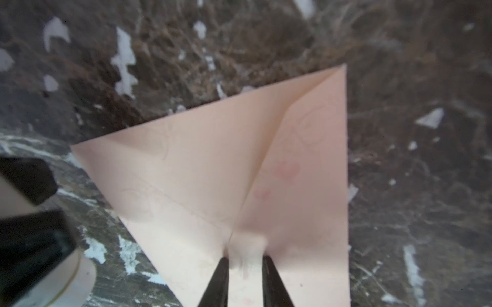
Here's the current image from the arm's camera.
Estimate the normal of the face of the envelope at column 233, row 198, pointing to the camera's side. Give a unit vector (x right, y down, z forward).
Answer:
x=-0.11, y=0.44, z=-0.89
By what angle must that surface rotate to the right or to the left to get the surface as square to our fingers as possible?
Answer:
Turn it right by 7 degrees
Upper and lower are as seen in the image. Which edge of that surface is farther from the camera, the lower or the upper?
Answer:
Lower
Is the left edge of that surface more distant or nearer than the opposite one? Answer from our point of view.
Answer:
More distant
